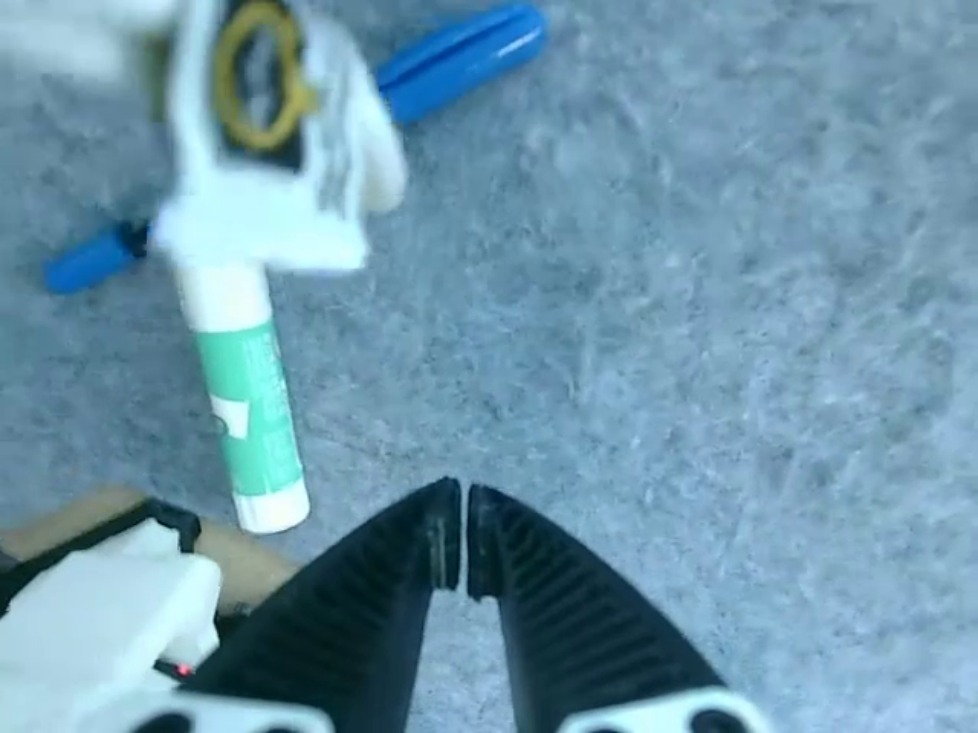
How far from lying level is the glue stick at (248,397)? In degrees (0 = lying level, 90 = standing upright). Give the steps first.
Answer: Ends: lower (281,530); upper (214,261)
Axis, upper to lower (right, down, forward): x=0.09, y=0.92, z=0.39
Up: x=-0.06, y=0.38, z=-0.92
Result: 1 degree.
